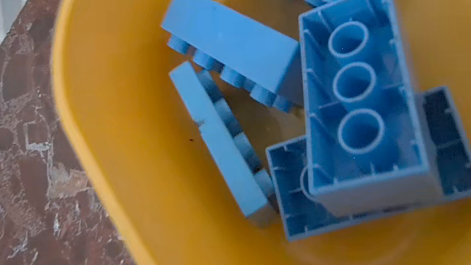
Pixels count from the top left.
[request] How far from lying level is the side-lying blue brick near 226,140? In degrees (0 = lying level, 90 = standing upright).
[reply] 1°
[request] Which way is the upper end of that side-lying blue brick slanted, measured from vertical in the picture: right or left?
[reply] left
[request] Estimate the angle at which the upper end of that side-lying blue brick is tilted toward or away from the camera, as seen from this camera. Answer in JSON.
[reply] {"direction": "away", "degrees": 24}
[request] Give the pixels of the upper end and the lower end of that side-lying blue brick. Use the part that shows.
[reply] 184,62 and 269,220
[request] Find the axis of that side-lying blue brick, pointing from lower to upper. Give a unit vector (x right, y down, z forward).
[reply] [-0.47, -0.79, 0.40]
